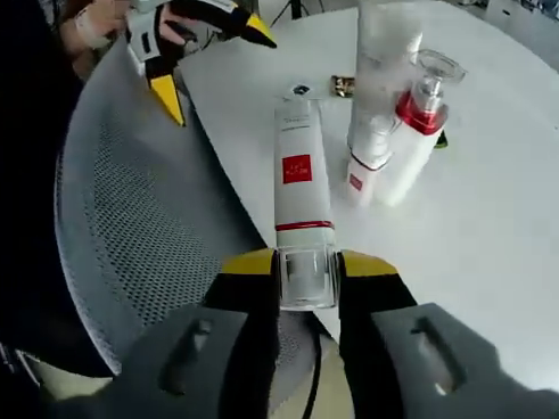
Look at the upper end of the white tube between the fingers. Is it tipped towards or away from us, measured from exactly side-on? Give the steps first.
Ends: upper x=295, y=99; lower x=312, y=309
Axis, lower to upper (right, down, forward): x=-0.04, y=-0.96, z=0.28
Result: away
